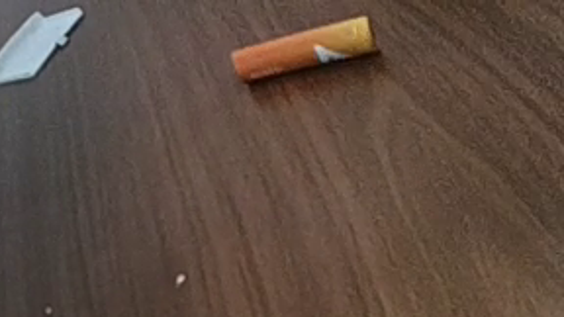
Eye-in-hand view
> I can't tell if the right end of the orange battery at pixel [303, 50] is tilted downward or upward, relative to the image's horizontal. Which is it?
upward
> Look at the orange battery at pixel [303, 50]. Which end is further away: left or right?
the left end
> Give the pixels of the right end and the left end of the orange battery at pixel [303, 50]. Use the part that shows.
[374, 33] and [234, 69]
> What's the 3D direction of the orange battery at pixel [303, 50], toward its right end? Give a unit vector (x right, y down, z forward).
x=0.92, y=-0.21, z=-0.33
